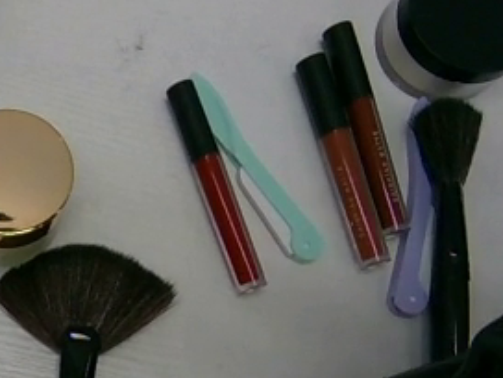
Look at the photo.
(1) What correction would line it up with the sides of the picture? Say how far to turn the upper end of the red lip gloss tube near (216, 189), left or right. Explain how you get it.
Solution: Ends: upper (177, 83); lower (253, 290)
Result: turn it right by 20°
